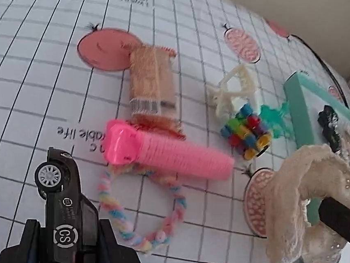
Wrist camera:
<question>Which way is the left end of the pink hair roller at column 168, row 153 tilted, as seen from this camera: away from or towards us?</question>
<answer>towards us</answer>
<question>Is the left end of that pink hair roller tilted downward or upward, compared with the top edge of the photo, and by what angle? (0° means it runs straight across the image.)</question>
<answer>upward by 13 degrees</answer>
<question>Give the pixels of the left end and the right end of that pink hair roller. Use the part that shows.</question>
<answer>column 103, row 139 and column 232, row 169</answer>
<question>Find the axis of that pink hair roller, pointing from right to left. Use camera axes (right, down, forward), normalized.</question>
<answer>x=-0.88, y=-0.22, z=-0.42</answer>
